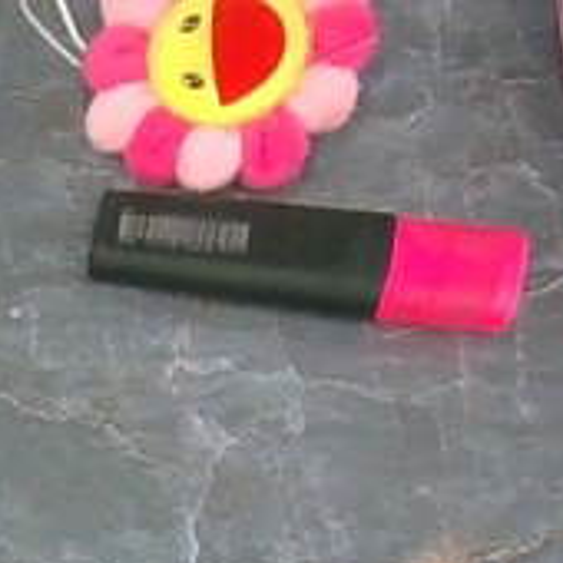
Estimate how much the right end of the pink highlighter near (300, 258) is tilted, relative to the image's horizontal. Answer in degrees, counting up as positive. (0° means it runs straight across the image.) -7
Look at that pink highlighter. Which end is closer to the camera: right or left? left
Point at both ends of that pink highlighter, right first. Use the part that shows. (526, 286) and (94, 232)
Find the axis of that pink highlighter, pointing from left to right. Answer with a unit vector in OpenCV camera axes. x=0.97, y=0.19, z=0.13
